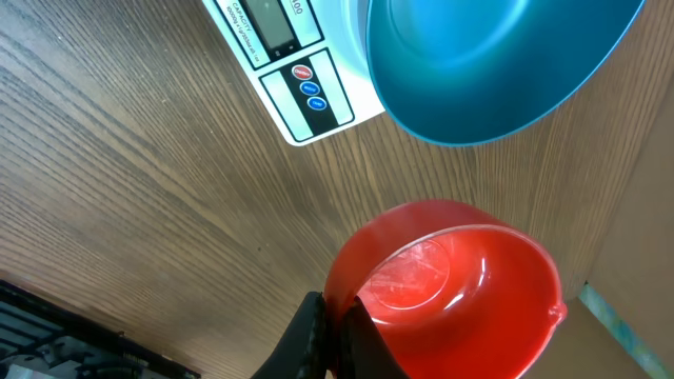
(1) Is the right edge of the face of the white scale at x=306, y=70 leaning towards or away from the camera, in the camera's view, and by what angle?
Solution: away from the camera by 6 deg
